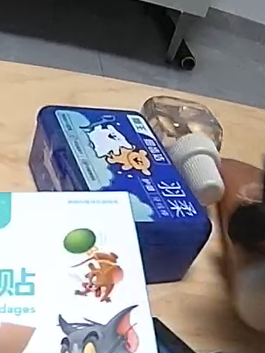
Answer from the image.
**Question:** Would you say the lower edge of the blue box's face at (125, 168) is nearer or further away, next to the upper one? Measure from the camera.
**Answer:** Nearer

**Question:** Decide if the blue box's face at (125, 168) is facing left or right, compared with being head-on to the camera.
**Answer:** Right

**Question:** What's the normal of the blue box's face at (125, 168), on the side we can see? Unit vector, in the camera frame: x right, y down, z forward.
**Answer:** x=0.30, y=-0.77, z=-0.56

